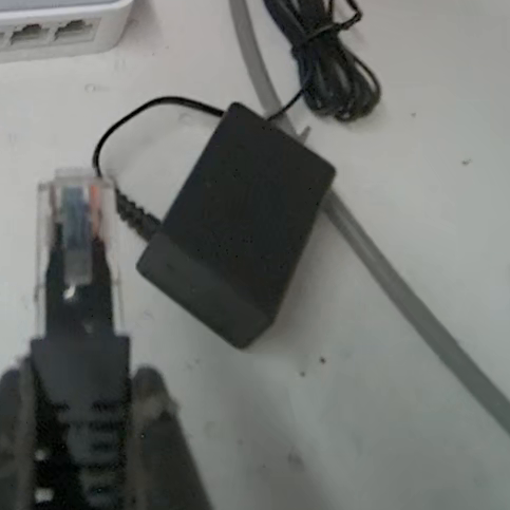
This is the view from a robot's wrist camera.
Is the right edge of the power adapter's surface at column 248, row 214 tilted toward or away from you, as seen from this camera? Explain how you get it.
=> Normal (right, down, forward): [0.35, -0.38, -0.86]
Result: away
